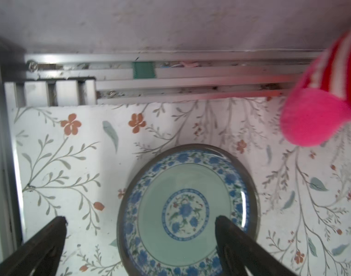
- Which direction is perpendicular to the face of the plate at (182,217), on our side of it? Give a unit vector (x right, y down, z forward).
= (0.34, 0.06, -0.94)
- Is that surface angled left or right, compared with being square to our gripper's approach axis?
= Right
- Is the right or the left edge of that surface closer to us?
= Left
